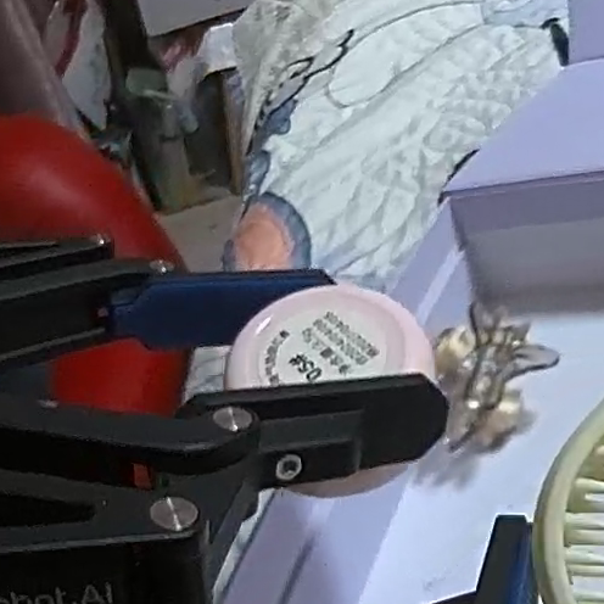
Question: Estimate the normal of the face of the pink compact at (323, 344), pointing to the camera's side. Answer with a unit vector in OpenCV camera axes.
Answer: (-0.18, -0.69, -0.70)

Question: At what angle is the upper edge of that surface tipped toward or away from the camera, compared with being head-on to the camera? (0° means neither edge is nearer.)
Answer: away from the camera by 41°

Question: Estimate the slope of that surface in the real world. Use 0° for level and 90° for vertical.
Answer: 17°

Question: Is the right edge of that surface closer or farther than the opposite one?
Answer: closer

